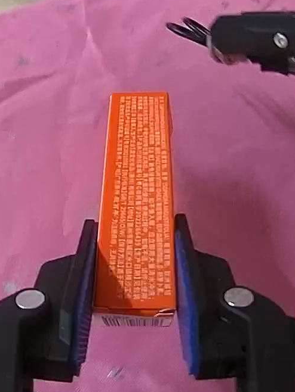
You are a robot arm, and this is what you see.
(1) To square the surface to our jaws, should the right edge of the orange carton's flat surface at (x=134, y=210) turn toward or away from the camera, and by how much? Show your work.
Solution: Normal (right, down, forward): x=0.00, y=-0.56, z=-0.83
Line between the fingertips: x=1.00, y=0.00, z=0.05
Result: turn it away from the camera by 3°
